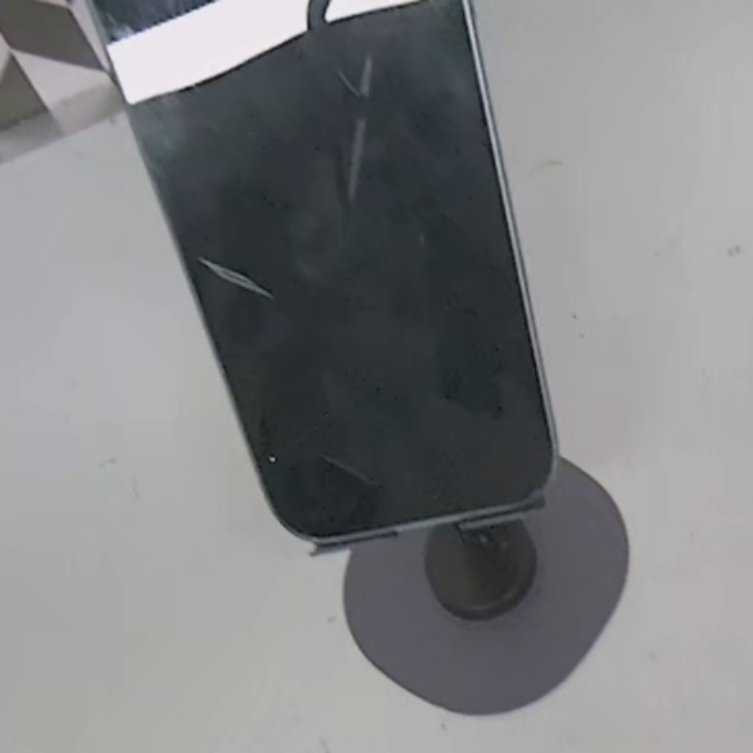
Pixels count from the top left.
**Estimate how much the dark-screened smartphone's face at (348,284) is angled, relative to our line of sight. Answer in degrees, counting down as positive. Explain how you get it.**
Normal (right, down, forward): x=-0.14, y=0.19, z=-0.97
Result: 8

